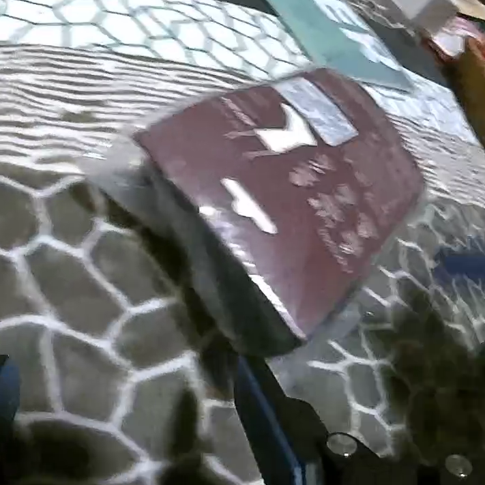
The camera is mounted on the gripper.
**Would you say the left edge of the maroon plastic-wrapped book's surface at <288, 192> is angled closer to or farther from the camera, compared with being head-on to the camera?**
Closer to the camera

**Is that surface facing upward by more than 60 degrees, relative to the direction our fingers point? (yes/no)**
No

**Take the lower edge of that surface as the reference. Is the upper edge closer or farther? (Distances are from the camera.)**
Farther

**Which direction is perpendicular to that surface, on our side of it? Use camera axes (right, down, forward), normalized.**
x=0.50, y=-0.40, z=-0.77

